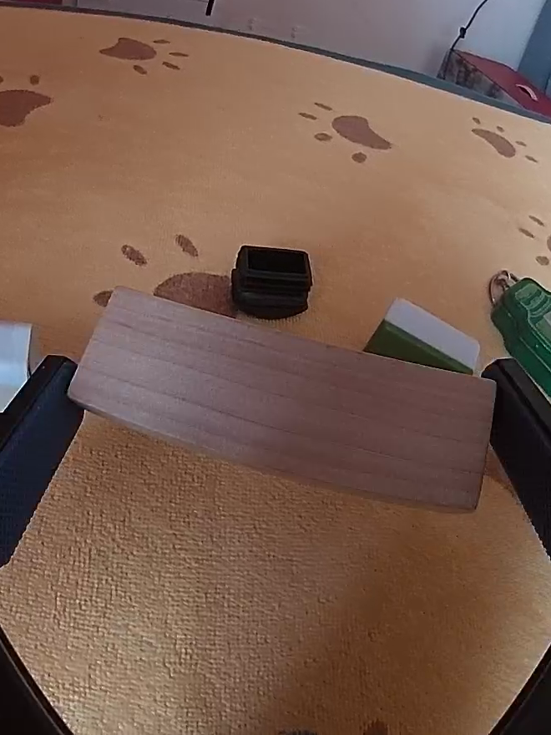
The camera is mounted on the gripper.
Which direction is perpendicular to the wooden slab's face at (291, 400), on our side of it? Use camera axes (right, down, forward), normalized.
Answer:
[0.00, -0.32, -0.95]
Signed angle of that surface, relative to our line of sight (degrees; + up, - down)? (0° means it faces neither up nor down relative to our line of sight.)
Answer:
15
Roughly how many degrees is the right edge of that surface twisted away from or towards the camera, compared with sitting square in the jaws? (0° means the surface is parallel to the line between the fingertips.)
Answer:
towards by 1°
